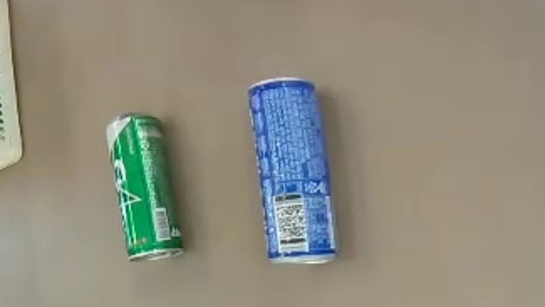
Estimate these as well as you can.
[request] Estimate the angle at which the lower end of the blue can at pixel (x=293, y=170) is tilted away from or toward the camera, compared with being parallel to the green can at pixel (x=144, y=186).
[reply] Away by 2°
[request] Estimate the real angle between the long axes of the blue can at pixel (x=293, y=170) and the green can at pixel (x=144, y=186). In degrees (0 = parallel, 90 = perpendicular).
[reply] 3°
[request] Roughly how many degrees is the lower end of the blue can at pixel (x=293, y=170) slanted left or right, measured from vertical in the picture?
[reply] Right by 8°
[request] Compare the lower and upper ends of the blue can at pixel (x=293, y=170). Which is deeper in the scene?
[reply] Upper
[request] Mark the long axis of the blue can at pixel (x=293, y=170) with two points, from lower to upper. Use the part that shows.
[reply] (x=304, y=263) and (x=278, y=78)
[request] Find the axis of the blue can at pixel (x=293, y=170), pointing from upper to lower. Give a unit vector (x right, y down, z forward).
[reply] x=0.12, y=0.97, z=-0.19
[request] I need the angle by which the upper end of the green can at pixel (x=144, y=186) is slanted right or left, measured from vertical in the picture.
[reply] Left by 9°
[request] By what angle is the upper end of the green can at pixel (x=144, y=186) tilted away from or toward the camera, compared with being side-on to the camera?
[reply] Away by 12°
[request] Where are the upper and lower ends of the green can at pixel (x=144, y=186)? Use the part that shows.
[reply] (x=133, y=114) and (x=155, y=258)
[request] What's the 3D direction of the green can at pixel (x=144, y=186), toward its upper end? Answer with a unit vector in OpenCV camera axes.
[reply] x=-0.15, y=-0.96, z=0.22
